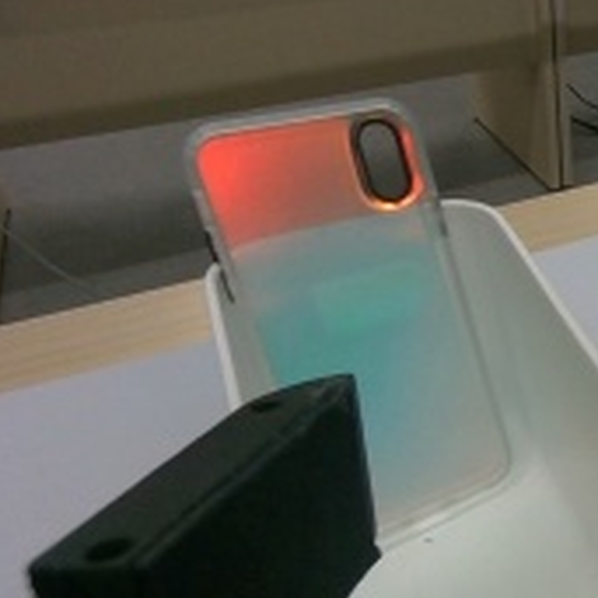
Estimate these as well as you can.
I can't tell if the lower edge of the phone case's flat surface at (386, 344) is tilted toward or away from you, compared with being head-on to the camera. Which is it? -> Away from me
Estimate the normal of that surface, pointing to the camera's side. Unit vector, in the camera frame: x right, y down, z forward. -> (0.03, 0.09, -1.00)
